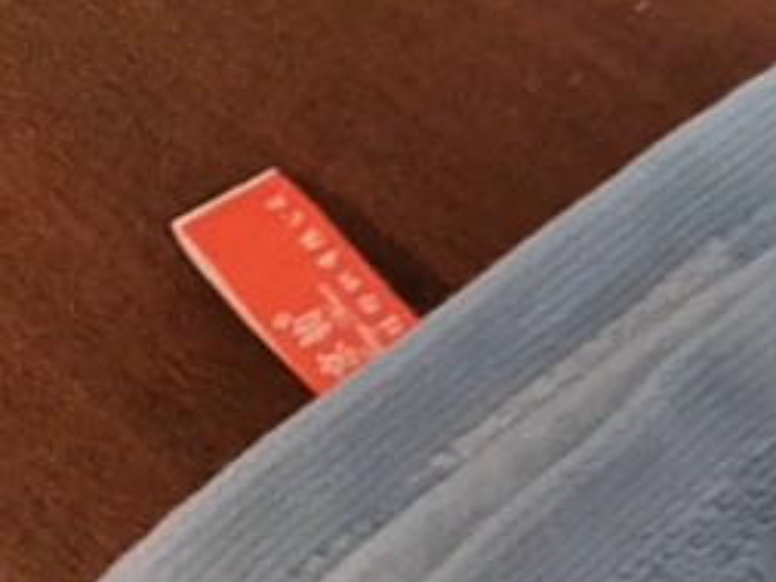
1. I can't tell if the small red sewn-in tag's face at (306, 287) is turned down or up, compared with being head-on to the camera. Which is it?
Up.
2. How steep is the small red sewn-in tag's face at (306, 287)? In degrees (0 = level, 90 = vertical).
14 degrees.
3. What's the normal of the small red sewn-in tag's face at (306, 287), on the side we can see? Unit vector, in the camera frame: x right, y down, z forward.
x=-0.12, y=-0.53, z=-0.84
